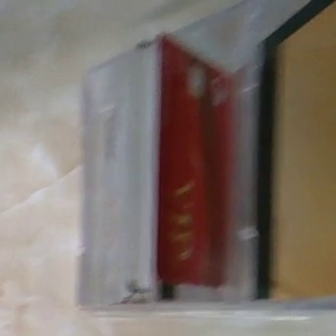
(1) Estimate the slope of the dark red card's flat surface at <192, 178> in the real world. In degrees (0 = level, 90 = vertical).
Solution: 68 degrees
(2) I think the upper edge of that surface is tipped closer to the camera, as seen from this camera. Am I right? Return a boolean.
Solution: False
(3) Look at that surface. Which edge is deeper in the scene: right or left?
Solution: The right edge
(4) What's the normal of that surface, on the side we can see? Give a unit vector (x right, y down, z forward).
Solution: [0.76, -0.22, -0.62]
